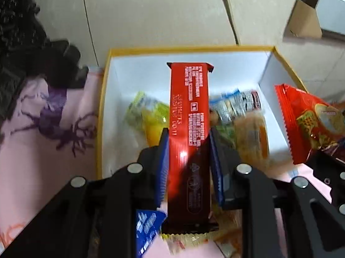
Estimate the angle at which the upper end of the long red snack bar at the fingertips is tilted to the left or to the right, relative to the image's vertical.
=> 2 degrees to the right
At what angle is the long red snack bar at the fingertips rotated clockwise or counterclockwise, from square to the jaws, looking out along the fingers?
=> 2 degrees clockwise
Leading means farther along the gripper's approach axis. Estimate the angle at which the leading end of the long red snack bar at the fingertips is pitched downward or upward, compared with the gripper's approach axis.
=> 49 degrees upward
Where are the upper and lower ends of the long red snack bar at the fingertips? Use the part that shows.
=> column 191, row 62 and column 186, row 234
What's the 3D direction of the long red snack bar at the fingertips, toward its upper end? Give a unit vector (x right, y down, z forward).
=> (0.05, -0.98, 0.21)
